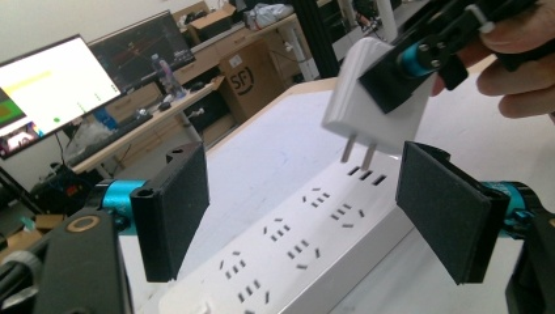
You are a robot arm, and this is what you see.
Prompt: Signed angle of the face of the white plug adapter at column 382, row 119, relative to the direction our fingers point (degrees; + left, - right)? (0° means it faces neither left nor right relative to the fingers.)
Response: -13

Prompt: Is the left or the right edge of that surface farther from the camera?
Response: right

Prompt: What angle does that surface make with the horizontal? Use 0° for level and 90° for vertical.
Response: 75 degrees

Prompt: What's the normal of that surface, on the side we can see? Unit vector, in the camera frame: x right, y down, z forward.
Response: [0.21, 0.09, -0.97]

